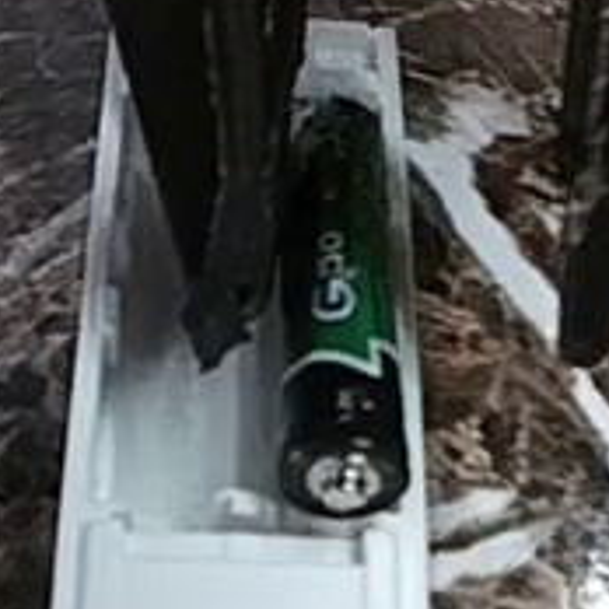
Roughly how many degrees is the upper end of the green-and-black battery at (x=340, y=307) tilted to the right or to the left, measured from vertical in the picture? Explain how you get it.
Ends: upper (x=334, y=99); lower (x=343, y=515)
Result: left by 1°
